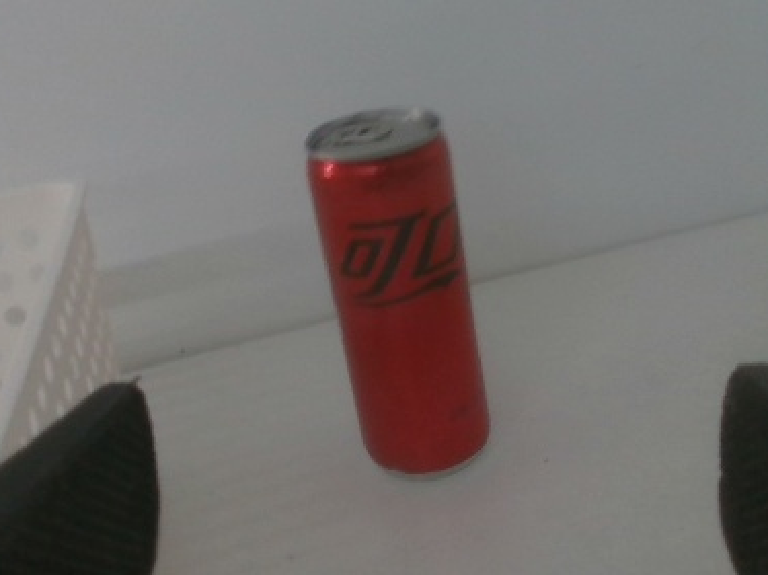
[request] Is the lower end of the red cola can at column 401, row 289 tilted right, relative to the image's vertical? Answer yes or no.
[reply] yes
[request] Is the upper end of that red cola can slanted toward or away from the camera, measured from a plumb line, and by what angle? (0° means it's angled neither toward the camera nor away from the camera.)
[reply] toward the camera by 3°
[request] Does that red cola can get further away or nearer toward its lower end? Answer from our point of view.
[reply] further away
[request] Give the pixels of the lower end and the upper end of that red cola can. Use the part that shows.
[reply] column 428, row 476 and column 375, row 110
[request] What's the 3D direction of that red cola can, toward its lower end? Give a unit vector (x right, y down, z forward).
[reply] [0.13, 0.86, 0.49]
